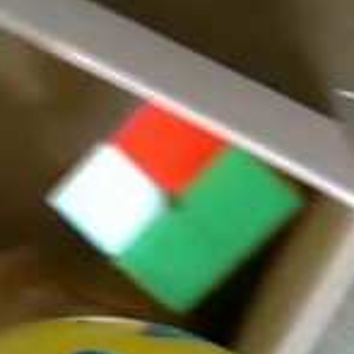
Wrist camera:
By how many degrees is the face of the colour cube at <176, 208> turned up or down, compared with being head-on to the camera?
down by 15°
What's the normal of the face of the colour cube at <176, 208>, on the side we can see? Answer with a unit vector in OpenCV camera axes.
(-0.08, 0.23, -0.97)
